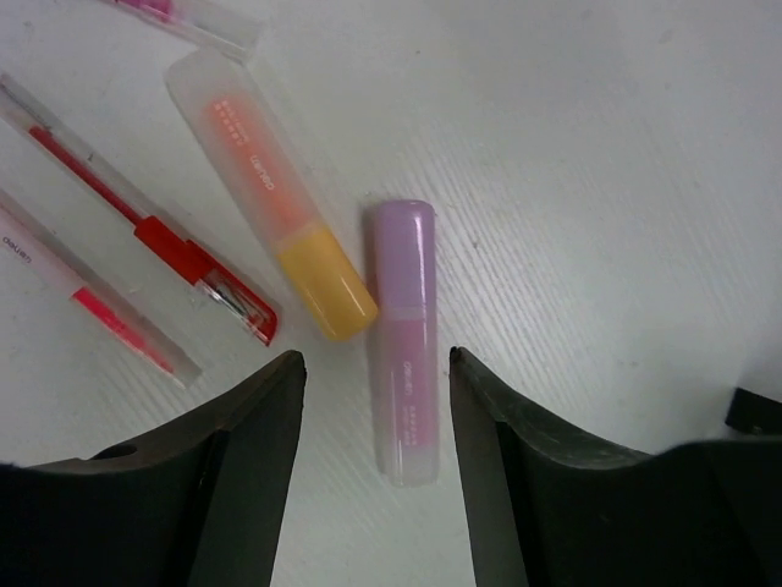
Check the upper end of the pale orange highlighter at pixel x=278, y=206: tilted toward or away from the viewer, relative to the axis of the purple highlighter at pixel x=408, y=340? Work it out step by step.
Ends: upper x=186, y=57; lower x=357, y=333
Axis, lower to upper (right, down, forward): x=-0.52, y=-0.85, z=-0.07
Other ends: upper x=403, y=200; lower x=413, y=486
Other axis, lower to upper: x=-0.04, y=-0.96, z=-0.29
Result: away
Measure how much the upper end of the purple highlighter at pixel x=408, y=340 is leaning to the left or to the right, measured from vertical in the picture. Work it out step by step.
Ends: upper x=403, y=200; lower x=413, y=486
Result: left by 2°
